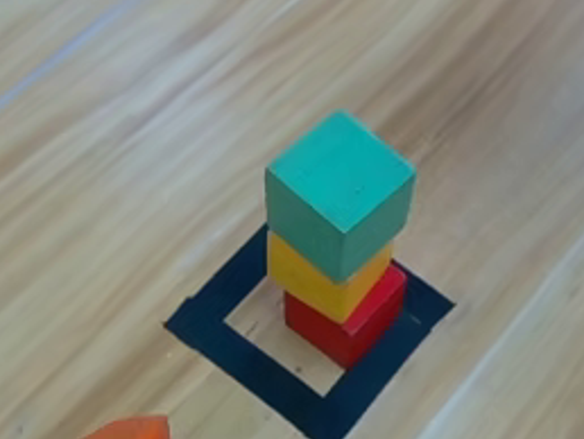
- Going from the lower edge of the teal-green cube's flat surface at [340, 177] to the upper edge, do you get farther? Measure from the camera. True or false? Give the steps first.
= Normal (right, down, forward): (0.03, -0.48, -0.87)
Result: true
